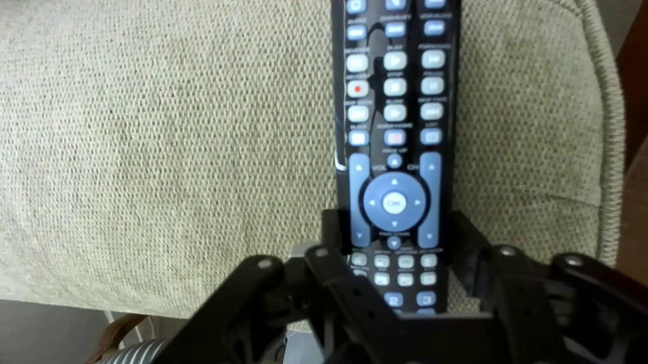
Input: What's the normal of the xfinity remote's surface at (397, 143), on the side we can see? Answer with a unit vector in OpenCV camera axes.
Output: [-0.11, 0.20, -0.97]
